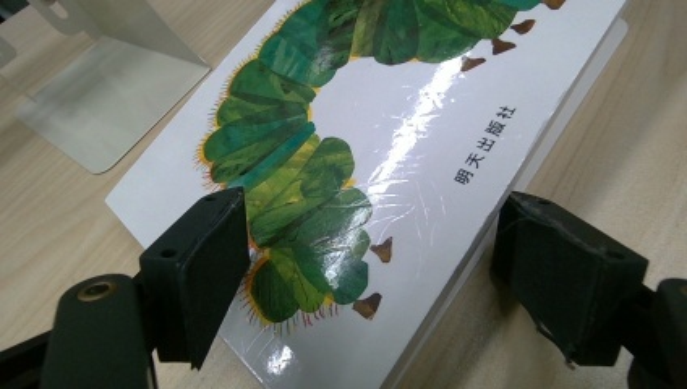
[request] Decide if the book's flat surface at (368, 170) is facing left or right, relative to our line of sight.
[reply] Left.
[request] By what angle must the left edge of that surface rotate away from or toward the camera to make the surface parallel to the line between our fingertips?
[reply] Turn it toward the camera by 17°.
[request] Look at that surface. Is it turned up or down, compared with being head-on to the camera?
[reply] Up.
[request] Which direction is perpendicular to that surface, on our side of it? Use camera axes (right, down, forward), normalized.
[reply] x=-0.29, y=-0.39, z=-0.87
